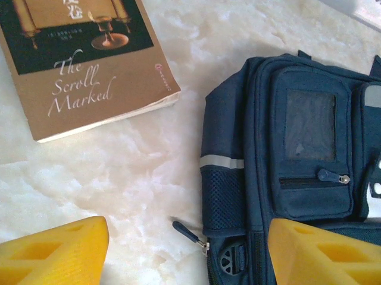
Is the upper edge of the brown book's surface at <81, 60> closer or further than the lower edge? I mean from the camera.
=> Further
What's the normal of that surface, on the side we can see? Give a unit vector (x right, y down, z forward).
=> (0.29, -0.20, -0.93)
